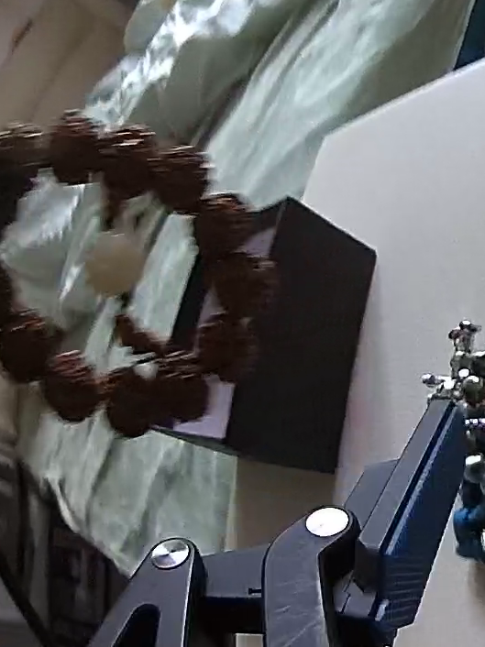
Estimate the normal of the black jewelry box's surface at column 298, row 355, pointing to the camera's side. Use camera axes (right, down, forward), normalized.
x=0.47, y=-0.09, z=-0.88
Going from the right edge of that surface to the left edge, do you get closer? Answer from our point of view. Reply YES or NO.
YES
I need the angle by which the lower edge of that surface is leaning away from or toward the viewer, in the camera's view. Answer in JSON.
{"direction": "toward", "degrees": 4}
